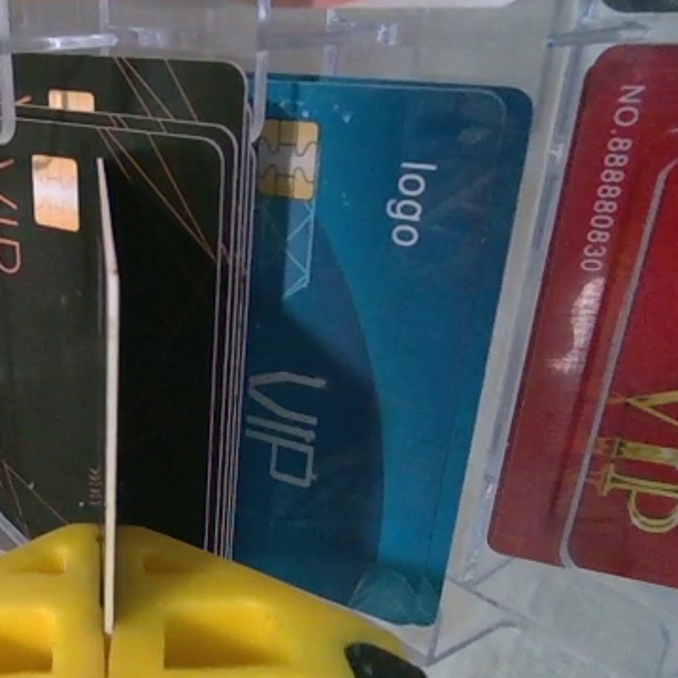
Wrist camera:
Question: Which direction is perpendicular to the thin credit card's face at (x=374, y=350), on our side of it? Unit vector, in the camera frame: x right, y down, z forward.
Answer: (-0.13, 0.41, -0.90)

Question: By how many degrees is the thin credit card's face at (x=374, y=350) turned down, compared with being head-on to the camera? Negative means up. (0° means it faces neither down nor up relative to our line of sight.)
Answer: 25

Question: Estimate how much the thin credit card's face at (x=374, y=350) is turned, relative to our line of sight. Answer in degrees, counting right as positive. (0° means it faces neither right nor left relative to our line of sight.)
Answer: -6

